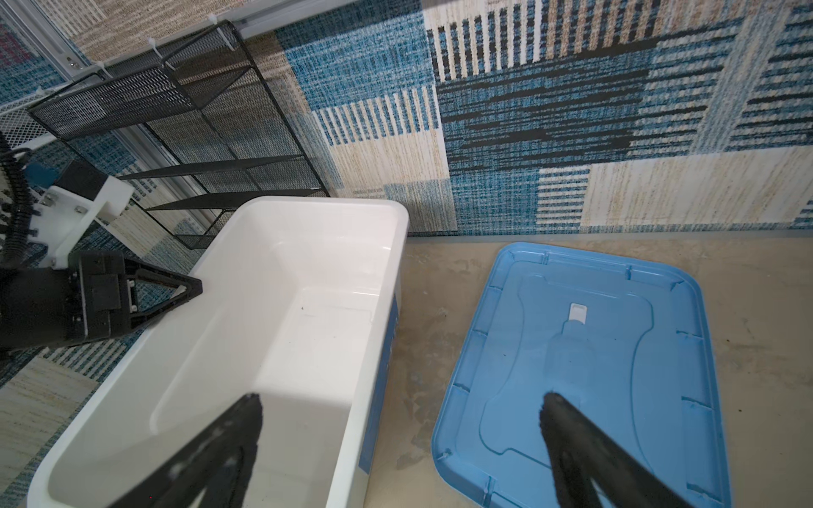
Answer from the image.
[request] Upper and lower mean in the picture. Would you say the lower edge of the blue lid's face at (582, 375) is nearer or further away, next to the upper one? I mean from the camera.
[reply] nearer
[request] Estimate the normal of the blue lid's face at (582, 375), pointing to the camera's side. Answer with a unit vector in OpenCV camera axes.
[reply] [-0.25, -0.68, -0.69]
